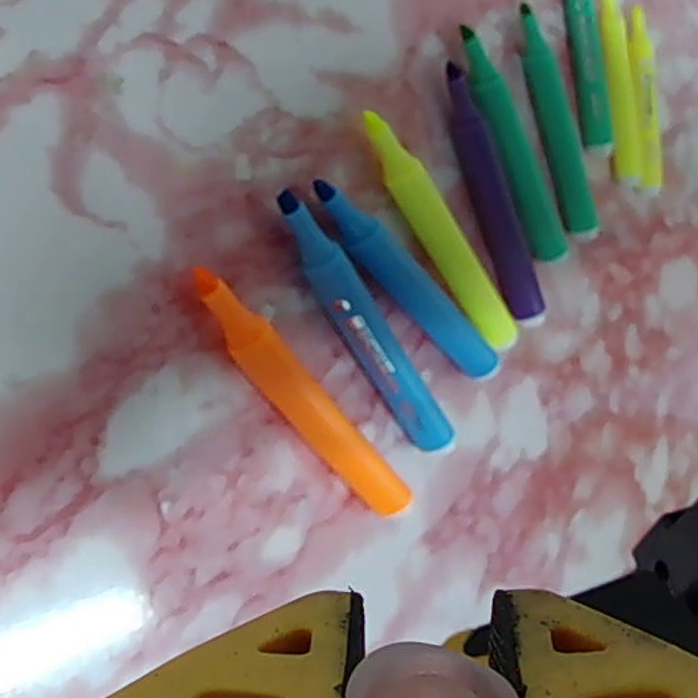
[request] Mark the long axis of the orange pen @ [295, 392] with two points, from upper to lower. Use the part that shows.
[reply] [192, 270] and [401, 510]
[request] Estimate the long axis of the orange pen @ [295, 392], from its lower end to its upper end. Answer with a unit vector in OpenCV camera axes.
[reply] (-0.50, -0.65, -0.57)
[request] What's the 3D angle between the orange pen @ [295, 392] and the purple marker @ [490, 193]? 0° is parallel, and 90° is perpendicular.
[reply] 19 degrees.
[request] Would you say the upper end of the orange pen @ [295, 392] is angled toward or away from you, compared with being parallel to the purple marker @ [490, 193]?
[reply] Toward.
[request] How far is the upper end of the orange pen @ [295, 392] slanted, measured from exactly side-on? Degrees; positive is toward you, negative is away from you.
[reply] 36
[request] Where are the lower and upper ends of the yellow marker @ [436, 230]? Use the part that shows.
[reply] [509, 347] and [364, 112]
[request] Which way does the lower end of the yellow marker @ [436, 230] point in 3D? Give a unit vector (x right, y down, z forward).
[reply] (0.51, 0.68, 0.54)
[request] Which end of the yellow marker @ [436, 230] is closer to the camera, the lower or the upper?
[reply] Upper.
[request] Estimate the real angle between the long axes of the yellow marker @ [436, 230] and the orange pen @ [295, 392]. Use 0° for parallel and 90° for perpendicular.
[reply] 3 degrees.
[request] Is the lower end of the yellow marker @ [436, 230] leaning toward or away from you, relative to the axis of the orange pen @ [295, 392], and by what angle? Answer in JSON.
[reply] {"direction": "toward", "degrees": 2}
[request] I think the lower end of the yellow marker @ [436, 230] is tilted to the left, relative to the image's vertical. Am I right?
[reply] No.
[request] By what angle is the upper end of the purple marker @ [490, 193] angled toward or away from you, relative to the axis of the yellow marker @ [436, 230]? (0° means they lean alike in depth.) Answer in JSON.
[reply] {"direction": "away", "degrees": 13}
